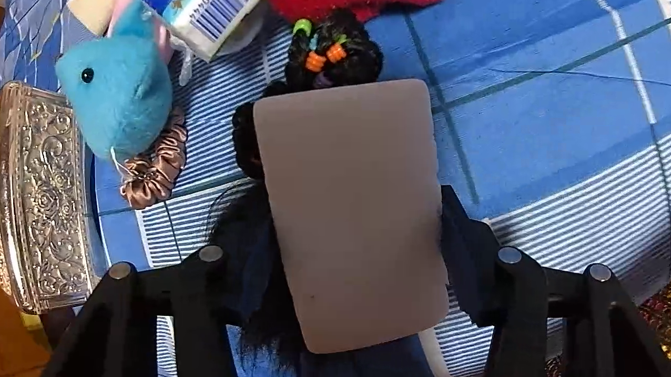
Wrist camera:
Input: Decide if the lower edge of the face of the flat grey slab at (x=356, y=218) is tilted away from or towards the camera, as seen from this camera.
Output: away from the camera
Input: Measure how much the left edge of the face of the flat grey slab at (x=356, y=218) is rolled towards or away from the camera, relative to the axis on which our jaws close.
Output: towards the camera by 10 degrees
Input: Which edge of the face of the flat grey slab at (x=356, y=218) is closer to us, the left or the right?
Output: the left edge
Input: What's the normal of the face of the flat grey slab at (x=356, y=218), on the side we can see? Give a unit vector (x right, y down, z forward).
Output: (0.10, 0.22, -0.97)
